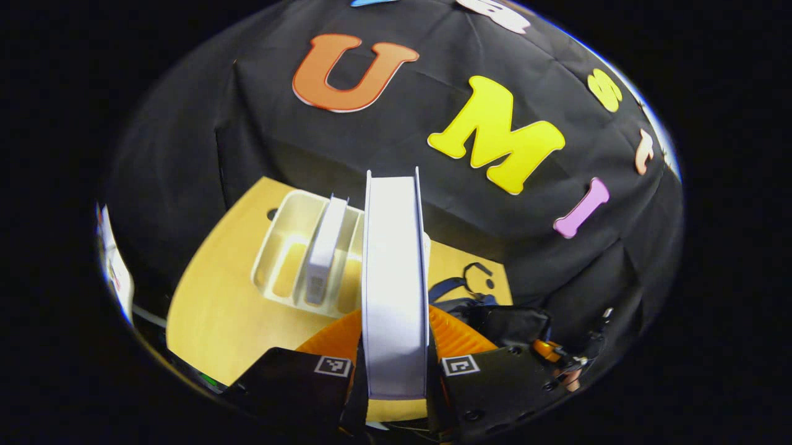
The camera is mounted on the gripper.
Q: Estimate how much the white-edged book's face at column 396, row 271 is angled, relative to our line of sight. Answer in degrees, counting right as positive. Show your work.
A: Normal (right, down, forward): x=-0.02, y=-0.46, z=-0.89
Result: -1
